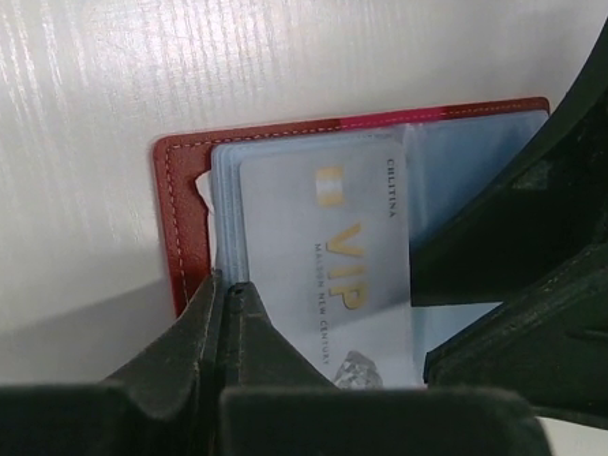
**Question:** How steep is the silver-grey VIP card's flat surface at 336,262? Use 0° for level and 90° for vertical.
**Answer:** 6 degrees

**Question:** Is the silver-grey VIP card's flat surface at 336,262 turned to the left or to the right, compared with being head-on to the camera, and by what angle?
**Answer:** to the right by 30 degrees

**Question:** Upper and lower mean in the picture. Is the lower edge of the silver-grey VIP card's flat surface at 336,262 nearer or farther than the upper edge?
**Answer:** farther

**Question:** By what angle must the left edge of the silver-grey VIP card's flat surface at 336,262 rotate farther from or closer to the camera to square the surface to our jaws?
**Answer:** turn it farther from the camera by 21 degrees

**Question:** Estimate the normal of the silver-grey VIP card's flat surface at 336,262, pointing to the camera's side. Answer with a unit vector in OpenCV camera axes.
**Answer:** x=0.44, y=0.13, z=-0.89

